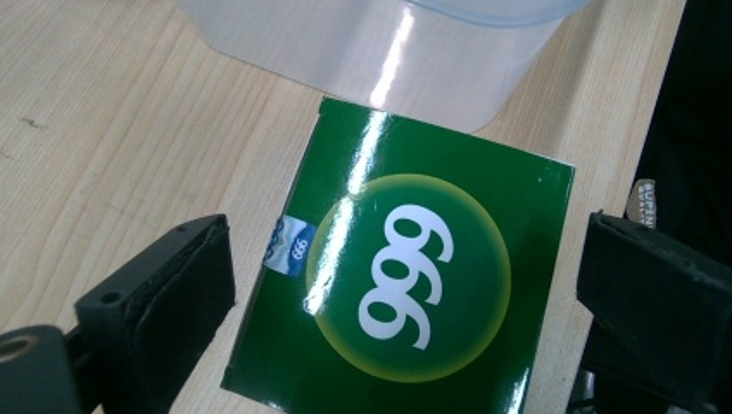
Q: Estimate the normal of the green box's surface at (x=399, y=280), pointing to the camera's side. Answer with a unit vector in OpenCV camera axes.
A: x=-0.03, y=-0.18, z=-0.98
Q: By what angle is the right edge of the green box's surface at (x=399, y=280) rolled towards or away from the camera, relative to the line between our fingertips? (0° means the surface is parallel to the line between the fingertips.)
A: 2 degrees towards.
